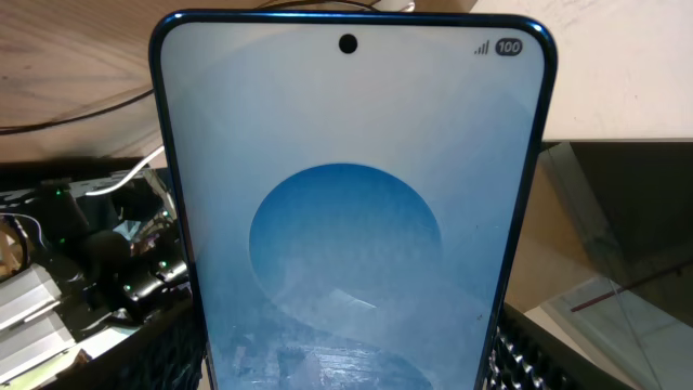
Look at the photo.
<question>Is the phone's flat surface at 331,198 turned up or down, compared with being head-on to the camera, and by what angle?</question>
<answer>down by 21°</answer>
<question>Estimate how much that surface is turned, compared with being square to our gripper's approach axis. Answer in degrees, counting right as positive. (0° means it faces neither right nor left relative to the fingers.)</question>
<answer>-1</answer>
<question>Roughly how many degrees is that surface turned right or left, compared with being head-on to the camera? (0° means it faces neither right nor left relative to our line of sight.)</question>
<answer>left by 5°</answer>
